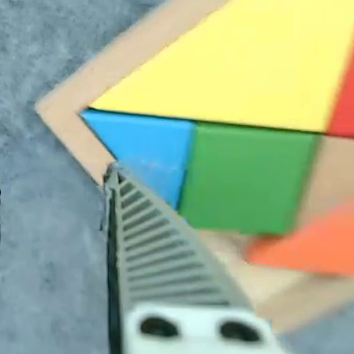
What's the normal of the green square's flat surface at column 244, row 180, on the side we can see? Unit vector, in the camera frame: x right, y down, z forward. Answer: x=0.17, y=0.44, z=-0.88
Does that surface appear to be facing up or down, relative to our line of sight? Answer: down
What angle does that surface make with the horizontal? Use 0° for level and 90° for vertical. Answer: 1 degree
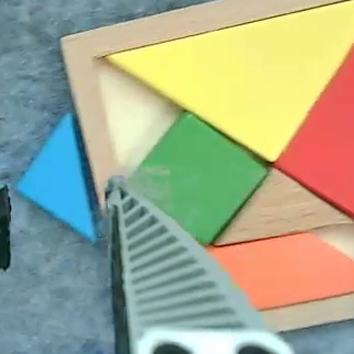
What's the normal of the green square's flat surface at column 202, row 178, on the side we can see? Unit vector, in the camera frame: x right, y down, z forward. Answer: x=0.21, y=0.17, z=-0.96
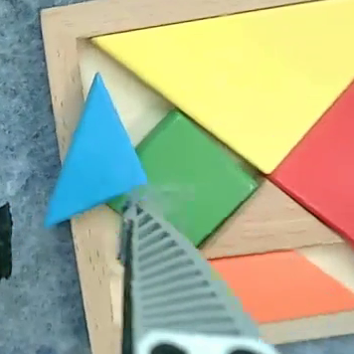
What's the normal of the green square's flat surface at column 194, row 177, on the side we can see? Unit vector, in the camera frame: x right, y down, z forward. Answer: x=0.25, y=0.26, z=-0.93
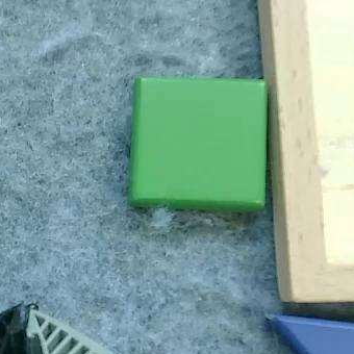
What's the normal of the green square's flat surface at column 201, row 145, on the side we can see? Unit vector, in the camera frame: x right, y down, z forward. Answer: x=0.20, y=-0.24, z=-0.95
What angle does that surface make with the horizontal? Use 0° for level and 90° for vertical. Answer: 1 degree
